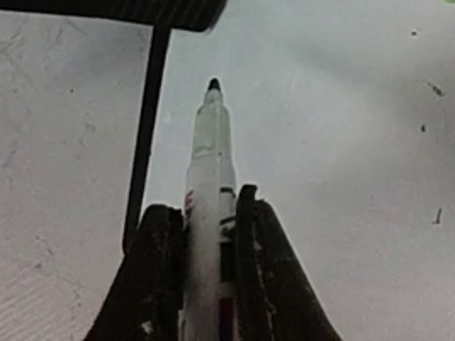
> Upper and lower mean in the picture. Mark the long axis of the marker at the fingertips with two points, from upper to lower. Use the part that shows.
(x=214, y=80) and (x=206, y=340)
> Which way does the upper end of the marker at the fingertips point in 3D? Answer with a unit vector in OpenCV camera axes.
x=-0.01, y=-0.57, z=0.82
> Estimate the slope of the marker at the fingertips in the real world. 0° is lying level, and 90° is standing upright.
35 degrees
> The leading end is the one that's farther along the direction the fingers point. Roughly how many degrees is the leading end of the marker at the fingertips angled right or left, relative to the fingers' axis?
right by 2 degrees
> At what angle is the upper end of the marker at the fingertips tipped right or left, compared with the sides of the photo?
right by 2 degrees
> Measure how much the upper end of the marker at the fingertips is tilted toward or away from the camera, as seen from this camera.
away from the camera by 55 degrees
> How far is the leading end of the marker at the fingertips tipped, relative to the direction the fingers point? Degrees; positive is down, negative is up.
15
